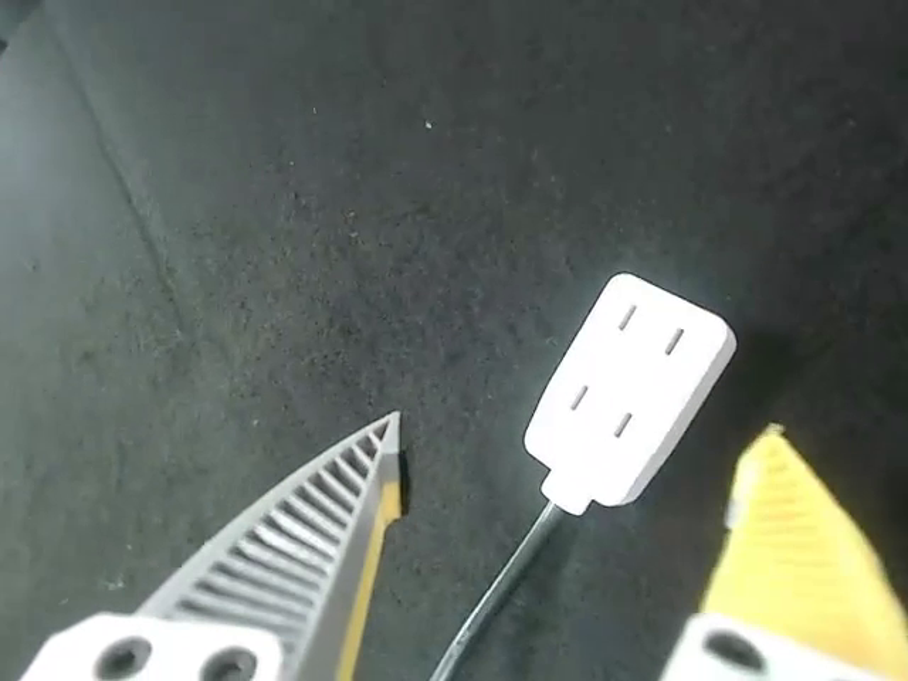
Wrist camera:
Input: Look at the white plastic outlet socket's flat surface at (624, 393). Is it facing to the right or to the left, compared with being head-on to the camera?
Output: Left.
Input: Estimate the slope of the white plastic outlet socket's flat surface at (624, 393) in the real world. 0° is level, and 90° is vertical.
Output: 3 degrees.
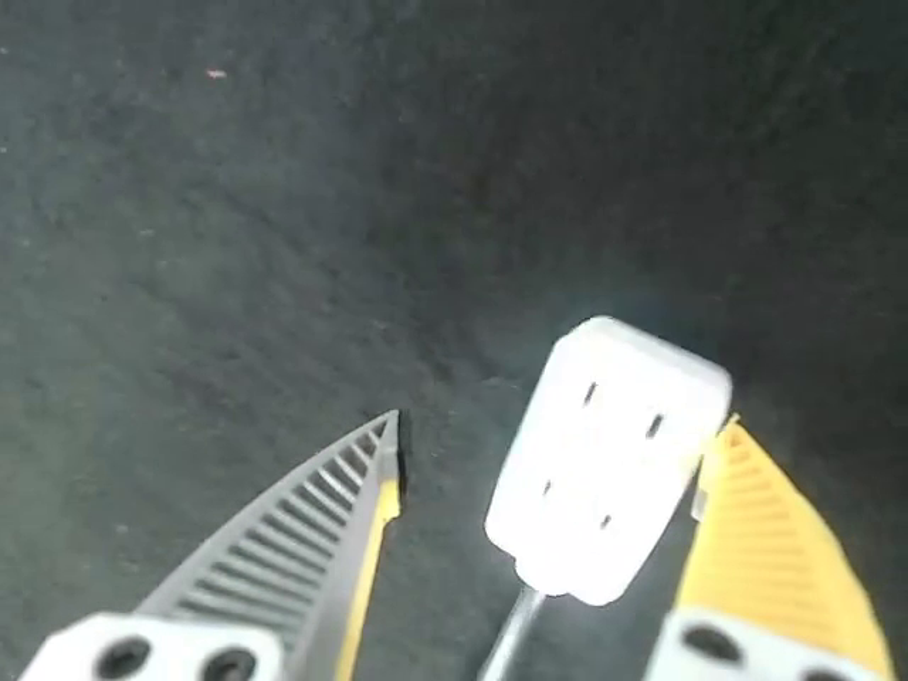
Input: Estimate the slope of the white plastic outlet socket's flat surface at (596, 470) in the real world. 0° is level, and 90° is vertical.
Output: 4 degrees.
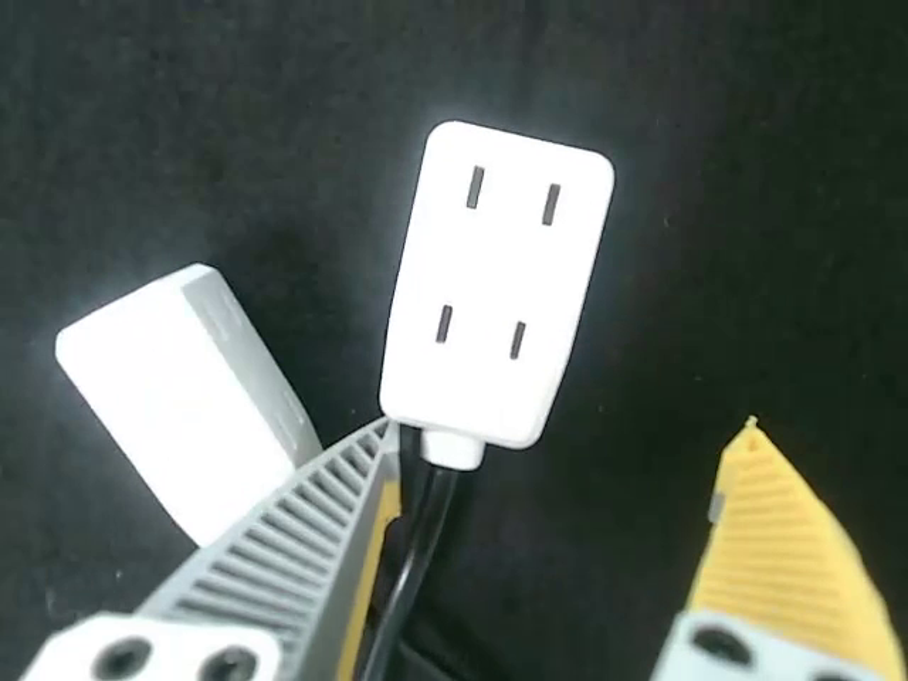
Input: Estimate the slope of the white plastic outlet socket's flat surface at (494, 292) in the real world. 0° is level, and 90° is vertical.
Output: 1 degree.
